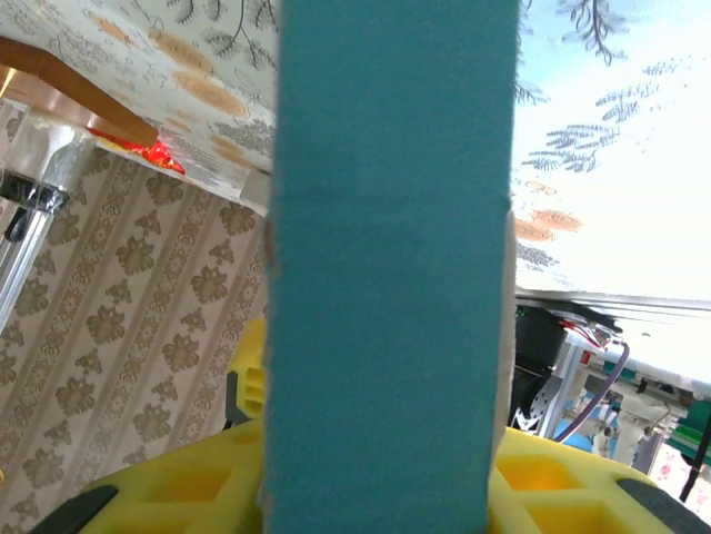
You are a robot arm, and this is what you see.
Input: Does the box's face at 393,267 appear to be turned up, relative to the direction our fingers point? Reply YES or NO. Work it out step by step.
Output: Normal (right, down, forward): (0.09, 0.06, -0.99)
Fingers: (0.00, -0.42, 0.91)
Result: YES
